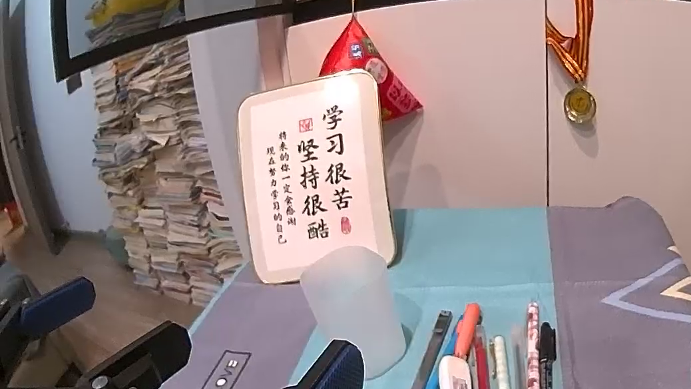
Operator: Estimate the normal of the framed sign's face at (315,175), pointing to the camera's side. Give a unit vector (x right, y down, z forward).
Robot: x=-0.22, y=-0.01, z=-0.98
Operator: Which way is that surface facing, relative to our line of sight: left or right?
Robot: Left.
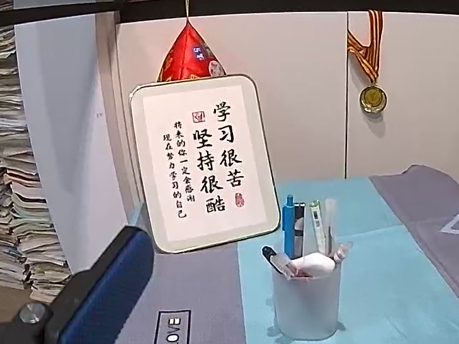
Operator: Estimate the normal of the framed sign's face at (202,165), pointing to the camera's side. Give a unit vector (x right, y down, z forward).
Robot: x=0.18, y=-0.04, z=-0.98
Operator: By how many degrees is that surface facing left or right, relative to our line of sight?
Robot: Right by 7 degrees.
